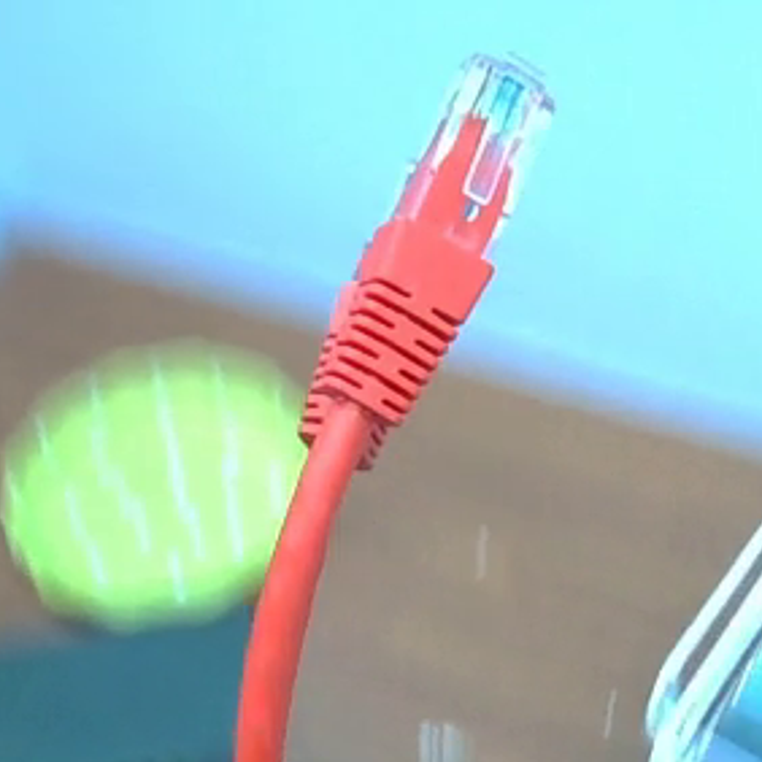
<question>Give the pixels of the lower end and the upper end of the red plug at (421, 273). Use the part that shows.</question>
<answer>(326, 452) and (528, 69)</answer>
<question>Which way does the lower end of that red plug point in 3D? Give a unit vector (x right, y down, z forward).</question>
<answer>(-0.47, 0.88, -0.10)</answer>
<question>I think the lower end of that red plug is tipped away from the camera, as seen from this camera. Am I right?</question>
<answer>Nope</answer>
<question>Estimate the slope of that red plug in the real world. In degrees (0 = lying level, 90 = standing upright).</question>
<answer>34 degrees</answer>
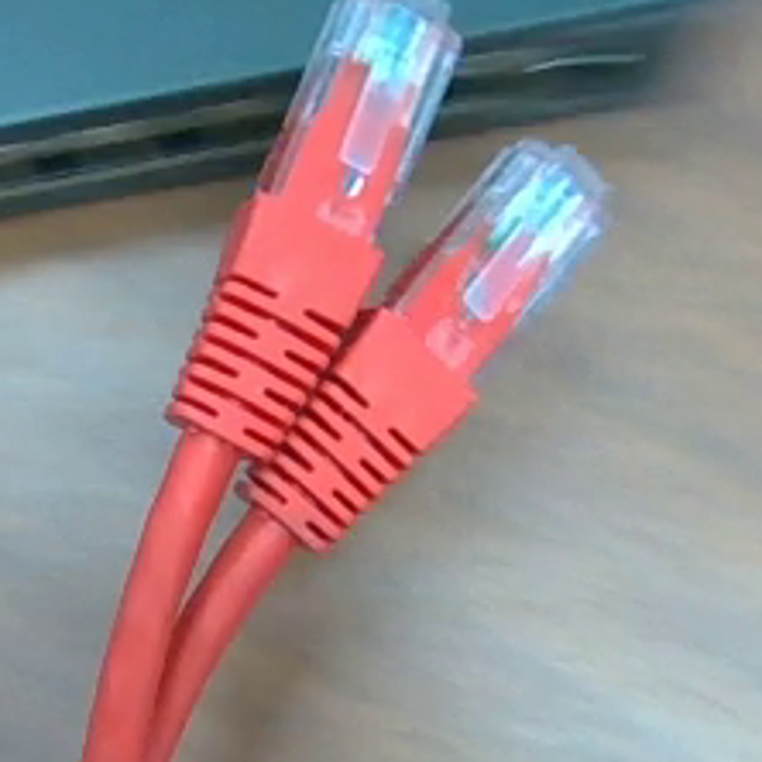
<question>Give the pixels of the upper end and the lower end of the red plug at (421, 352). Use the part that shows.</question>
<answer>(574, 154) and (285, 529)</answer>
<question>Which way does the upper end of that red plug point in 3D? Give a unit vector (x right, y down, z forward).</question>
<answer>(0.61, -0.79, 0.11)</answer>
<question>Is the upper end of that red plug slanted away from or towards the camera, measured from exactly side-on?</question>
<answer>Away</answer>
